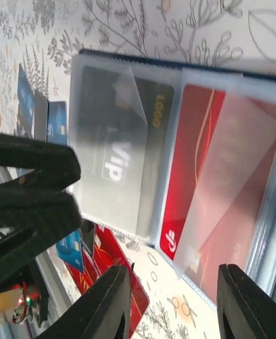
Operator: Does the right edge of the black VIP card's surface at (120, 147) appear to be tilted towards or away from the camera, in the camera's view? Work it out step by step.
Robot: Normal (right, down, forward): [-0.49, 0.28, -0.82]
Result: Towards the camera.
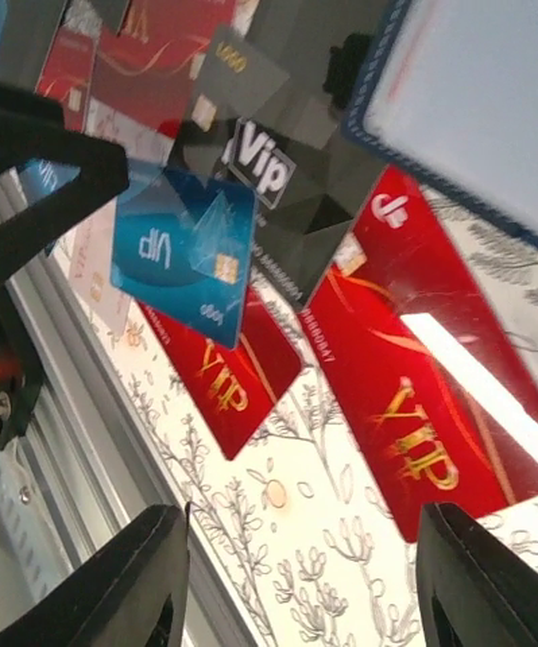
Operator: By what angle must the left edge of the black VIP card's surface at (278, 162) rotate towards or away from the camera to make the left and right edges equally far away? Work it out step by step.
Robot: Normal (right, down, forward): [-0.72, 0.07, -0.69]
Result: Turn it 46° towards the camera.
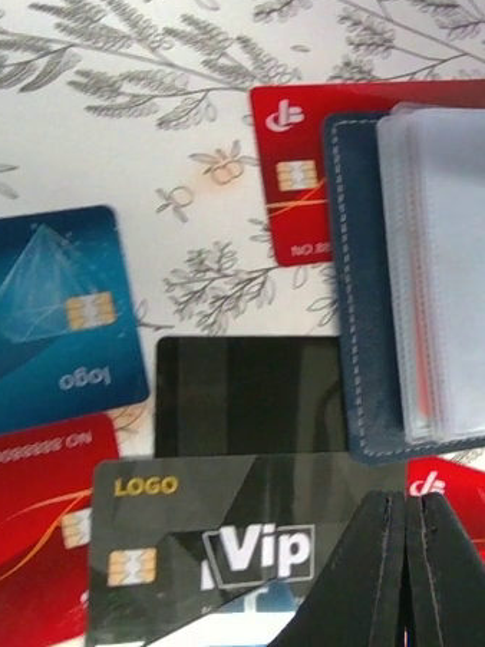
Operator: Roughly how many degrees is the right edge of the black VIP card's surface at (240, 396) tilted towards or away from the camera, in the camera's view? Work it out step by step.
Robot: Normal (right, down, forward): [0.08, -0.05, -1.00]
Result: 4° away from the camera.
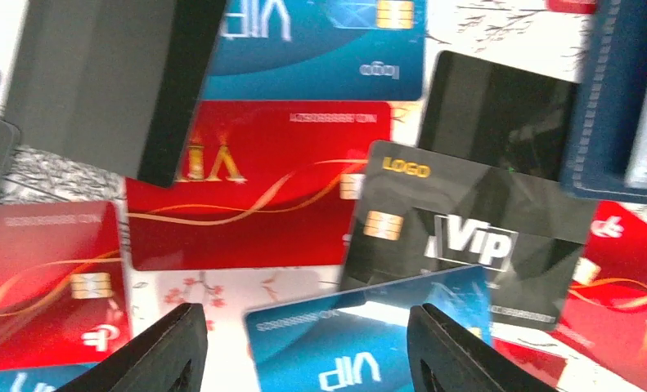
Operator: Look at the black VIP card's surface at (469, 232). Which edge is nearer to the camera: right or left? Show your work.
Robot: Normal (right, down, forward): [0.15, 0.14, -0.98]
Result: The left edge.
